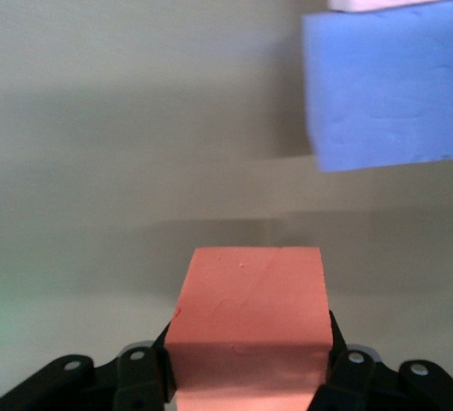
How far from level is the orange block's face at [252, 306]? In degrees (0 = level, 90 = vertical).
88°

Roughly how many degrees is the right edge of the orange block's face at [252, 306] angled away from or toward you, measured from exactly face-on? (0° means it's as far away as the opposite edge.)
Toward by 3°

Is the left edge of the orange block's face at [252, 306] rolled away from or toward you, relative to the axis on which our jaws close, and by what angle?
Toward by 1°

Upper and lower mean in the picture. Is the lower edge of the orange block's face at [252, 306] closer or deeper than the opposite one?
Closer

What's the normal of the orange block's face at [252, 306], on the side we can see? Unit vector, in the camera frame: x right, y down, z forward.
(-0.07, -0.88, -0.46)

